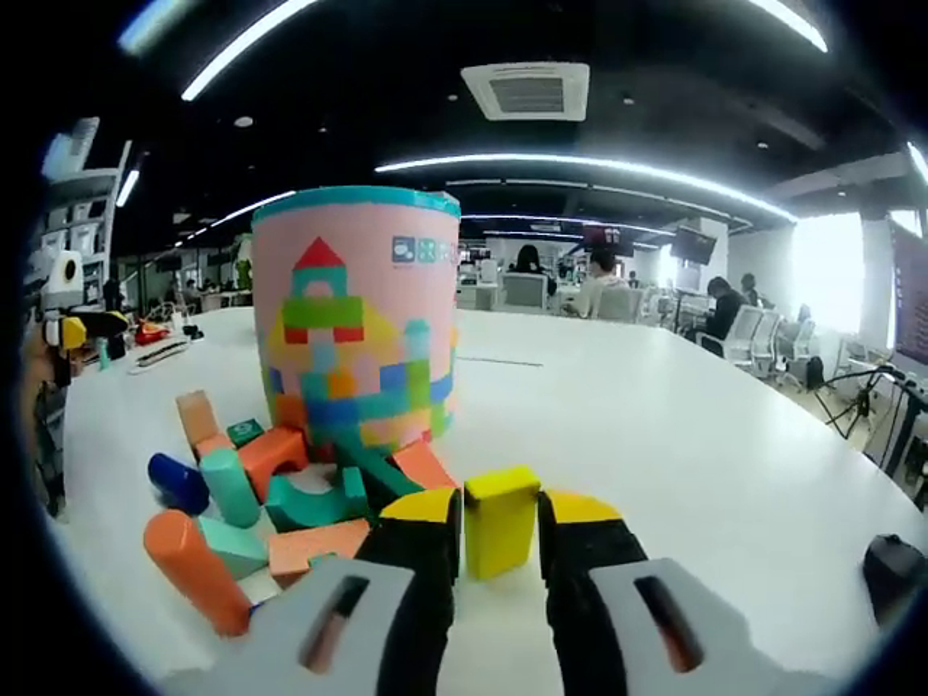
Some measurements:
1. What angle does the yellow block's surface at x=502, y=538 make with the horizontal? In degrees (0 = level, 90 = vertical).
88°
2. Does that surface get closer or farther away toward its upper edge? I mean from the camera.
closer
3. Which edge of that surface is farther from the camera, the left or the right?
right
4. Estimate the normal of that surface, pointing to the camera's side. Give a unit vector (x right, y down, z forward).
[0.35, 0.27, -0.90]
